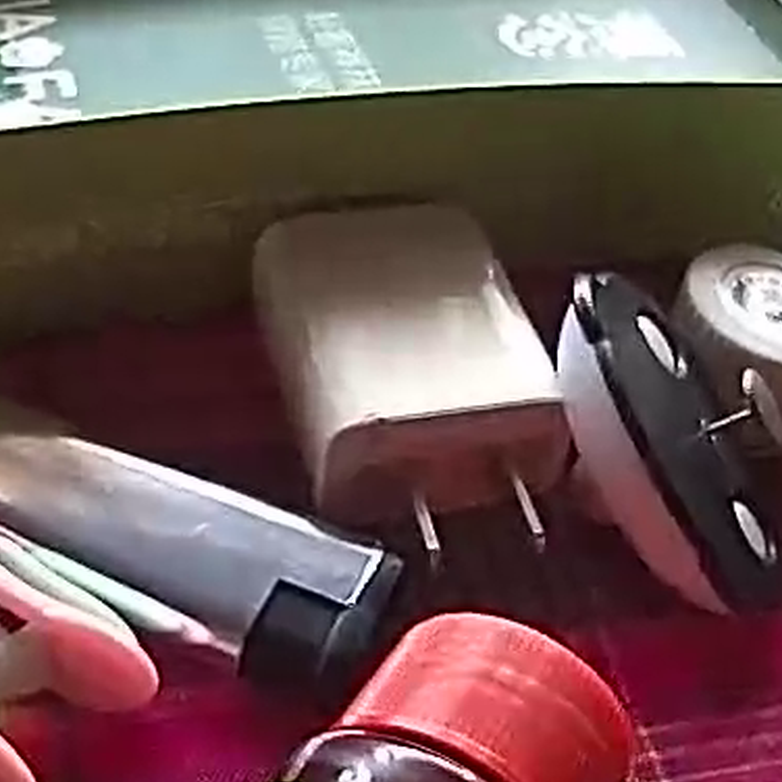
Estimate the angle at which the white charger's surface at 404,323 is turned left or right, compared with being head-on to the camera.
9° right.
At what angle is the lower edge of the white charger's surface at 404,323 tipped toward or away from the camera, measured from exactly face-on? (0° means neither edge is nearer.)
49° toward the camera.
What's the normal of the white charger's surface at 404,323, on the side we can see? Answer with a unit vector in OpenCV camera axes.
x=0.09, y=-0.71, z=-0.70
